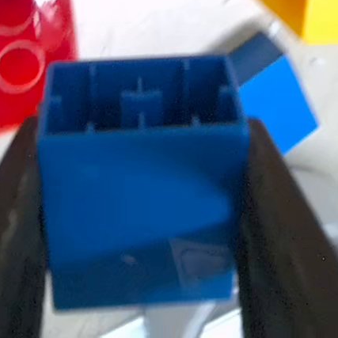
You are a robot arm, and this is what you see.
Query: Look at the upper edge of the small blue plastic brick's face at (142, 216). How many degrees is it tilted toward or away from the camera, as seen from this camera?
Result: toward the camera by 47°
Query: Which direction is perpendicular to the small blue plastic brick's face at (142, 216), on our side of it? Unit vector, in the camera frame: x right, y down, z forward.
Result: [0.05, 0.69, -0.72]
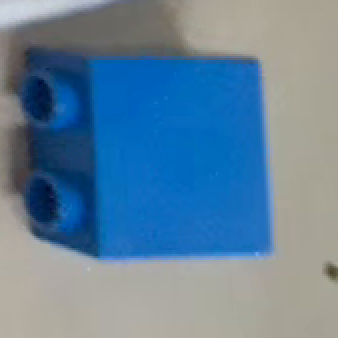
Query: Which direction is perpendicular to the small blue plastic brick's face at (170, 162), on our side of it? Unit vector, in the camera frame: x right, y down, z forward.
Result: [0.69, 0.11, -0.72]
